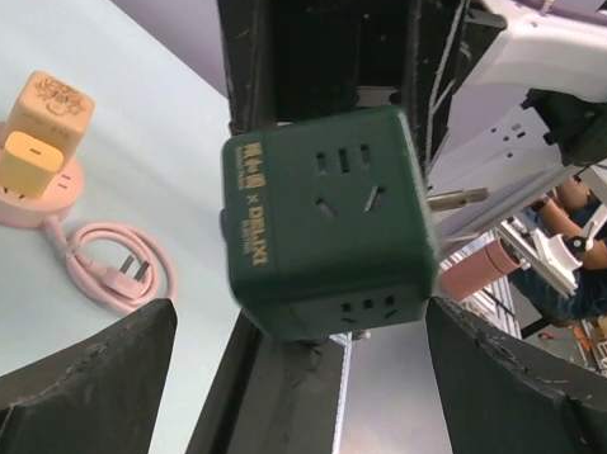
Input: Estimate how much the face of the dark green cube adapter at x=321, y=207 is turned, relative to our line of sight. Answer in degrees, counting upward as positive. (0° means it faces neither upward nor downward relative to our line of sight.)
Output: 27
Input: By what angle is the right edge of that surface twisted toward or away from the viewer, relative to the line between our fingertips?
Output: 6 degrees toward
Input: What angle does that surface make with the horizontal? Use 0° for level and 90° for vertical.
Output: 51 degrees
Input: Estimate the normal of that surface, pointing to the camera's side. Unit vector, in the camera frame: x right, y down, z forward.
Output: (-0.12, -0.42, -0.90)
